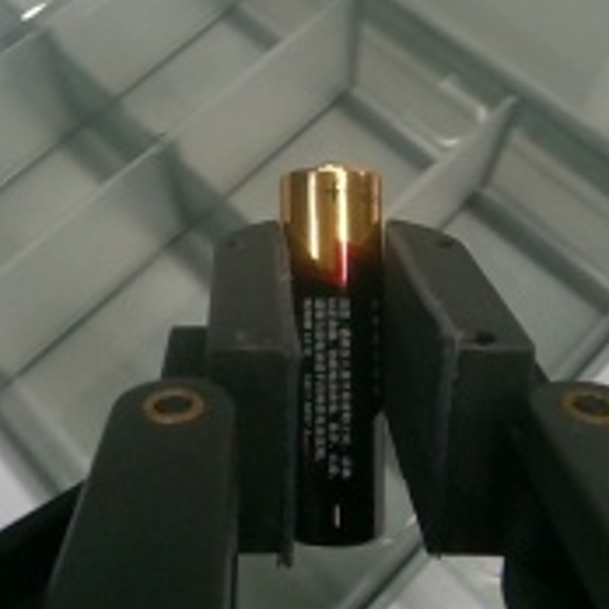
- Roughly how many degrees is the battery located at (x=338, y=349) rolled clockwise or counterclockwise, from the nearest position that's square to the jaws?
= CCW by 2 deg
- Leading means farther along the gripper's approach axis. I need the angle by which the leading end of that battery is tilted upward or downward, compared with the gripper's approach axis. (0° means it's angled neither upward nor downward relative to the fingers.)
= up by 63 deg
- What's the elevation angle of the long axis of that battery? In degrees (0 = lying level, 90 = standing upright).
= 14 deg
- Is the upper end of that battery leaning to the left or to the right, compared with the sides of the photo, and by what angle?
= left by 2 deg
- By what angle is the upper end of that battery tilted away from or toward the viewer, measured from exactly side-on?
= away by 2 deg
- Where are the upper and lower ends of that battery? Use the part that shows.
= (x=331, y=165) and (x=345, y=544)
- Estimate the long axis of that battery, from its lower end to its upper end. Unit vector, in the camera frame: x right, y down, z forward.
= (-0.03, -1.00, 0.09)
